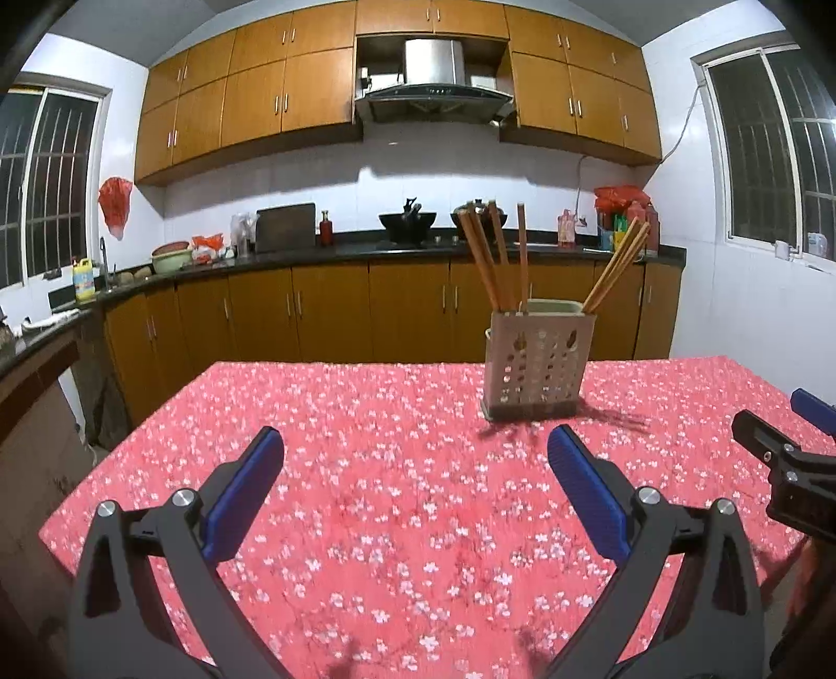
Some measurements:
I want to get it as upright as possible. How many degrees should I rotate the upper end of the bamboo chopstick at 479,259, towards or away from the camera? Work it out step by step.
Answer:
Ends: upper 460,209; lower 497,310
Axis, lower to upper (right, down, forward): x=-0.40, y=-0.74, z=-0.54
Up: x=0.00, y=-0.94, z=-0.34
Result: Turn it 20° away from the camera.
